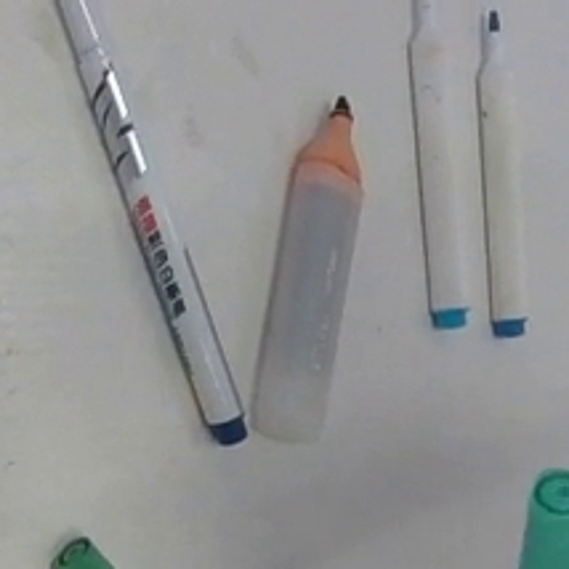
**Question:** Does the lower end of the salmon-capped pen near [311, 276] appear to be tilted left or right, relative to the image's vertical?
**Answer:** Left.

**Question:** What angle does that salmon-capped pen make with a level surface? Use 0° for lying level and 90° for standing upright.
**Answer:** 2°.

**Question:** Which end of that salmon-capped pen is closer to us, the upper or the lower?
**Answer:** The lower end.

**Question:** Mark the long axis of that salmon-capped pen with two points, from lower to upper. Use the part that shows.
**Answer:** [283, 440] and [341, 96]

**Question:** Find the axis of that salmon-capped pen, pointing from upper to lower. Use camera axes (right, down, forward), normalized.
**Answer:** (-0.17, 0.94, -0.28)

